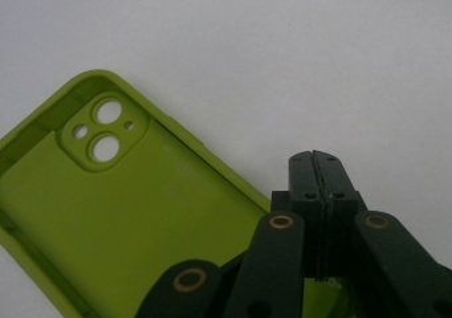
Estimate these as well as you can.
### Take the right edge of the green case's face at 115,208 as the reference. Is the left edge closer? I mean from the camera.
no

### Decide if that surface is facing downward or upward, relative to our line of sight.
up

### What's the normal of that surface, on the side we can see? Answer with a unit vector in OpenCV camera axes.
[-0.20, -0.30, -0.93]

